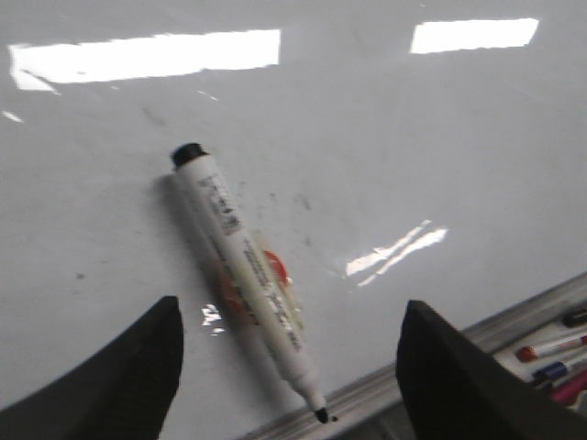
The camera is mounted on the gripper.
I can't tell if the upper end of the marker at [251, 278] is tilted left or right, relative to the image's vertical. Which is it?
Left

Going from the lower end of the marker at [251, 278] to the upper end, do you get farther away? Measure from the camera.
No

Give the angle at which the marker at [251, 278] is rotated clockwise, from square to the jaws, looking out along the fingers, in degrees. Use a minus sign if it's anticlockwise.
-30

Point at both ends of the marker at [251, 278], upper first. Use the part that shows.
[182, 146] and [326, 422]

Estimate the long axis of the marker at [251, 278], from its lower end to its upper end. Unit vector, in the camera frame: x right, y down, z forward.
(-0.45, -0.89, -0.12)

